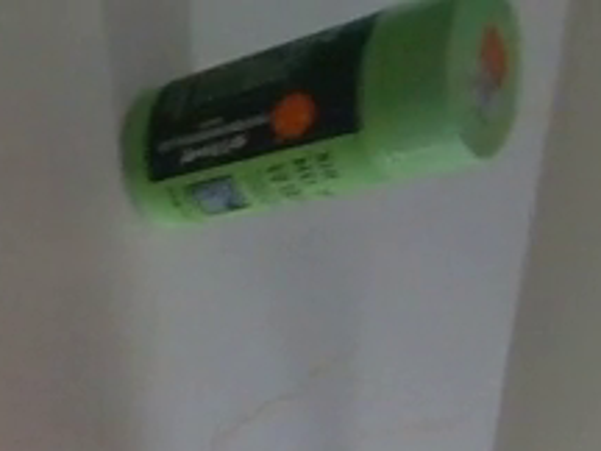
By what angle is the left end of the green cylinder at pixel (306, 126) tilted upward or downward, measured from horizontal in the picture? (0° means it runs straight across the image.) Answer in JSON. {"direction": "down", "degrees": 13}
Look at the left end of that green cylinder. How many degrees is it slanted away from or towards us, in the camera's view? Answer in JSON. {"direction": "away", "degrees": 26}
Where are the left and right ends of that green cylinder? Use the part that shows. (125, 168) and (518, 75)
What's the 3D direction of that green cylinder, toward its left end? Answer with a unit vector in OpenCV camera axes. x=-0.90, y=0.08, z=0.43
